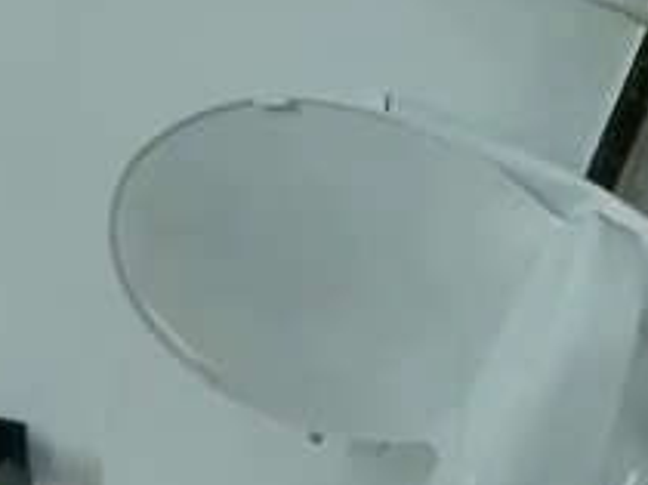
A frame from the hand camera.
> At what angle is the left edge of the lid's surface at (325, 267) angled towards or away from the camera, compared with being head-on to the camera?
Away by 7 deg.
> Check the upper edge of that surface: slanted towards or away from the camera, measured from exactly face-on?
Towards.
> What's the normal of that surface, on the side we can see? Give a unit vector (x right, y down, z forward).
x=-0.12, y=0.28, z=-0.95
